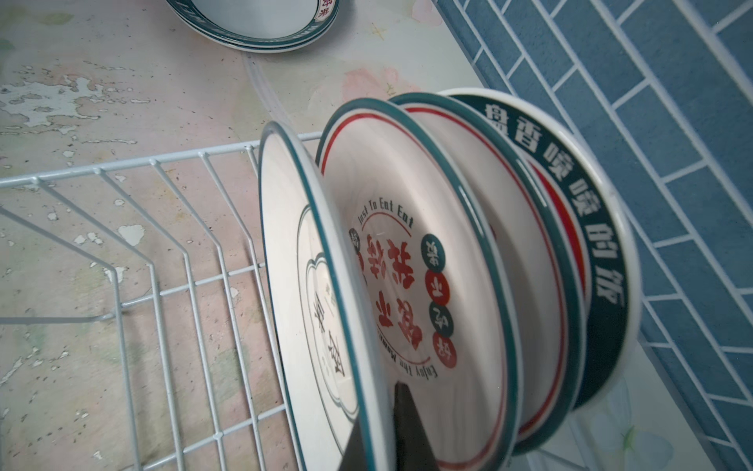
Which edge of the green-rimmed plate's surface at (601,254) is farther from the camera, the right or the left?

The left edge

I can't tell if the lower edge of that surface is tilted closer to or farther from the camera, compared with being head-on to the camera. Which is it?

Farther

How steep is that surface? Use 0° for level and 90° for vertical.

68 degrees

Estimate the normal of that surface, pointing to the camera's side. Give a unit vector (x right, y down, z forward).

x=-0.77, y=0.15, z=-0.62

